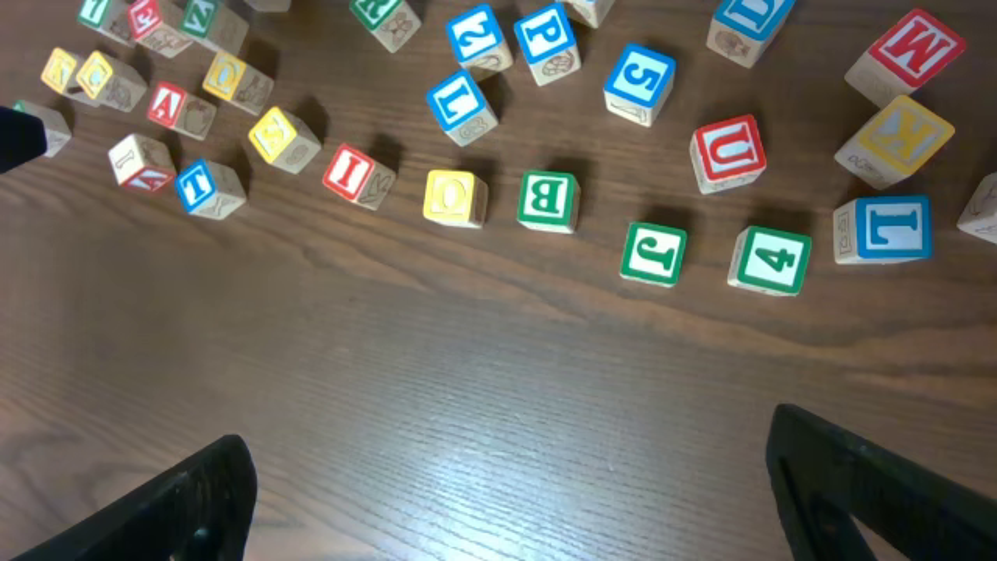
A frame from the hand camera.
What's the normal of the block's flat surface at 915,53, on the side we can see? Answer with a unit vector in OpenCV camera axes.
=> (-0.28, -0.04, -0.96)
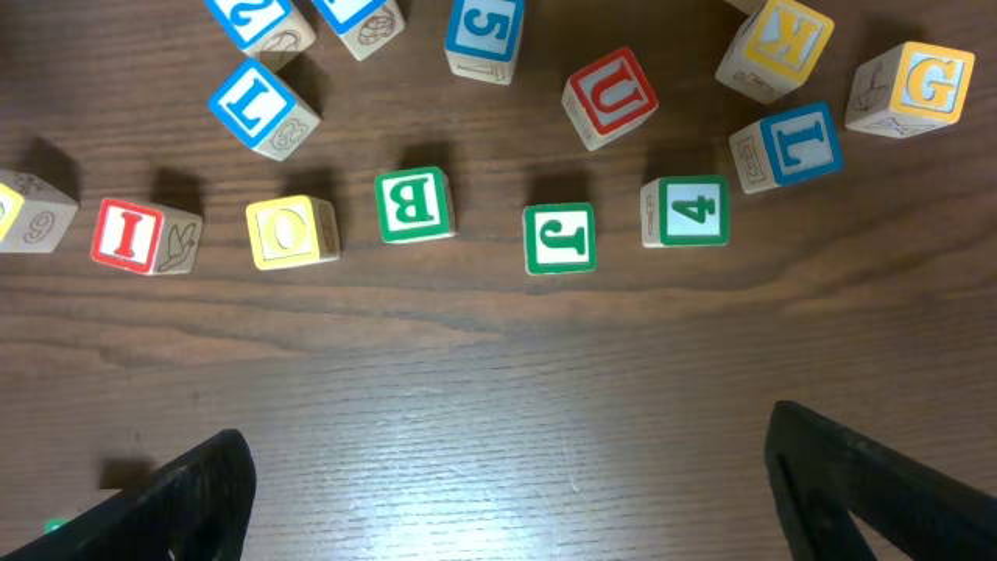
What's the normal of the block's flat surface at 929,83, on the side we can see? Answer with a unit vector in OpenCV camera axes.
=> (0.00, 0.03, -1.00)
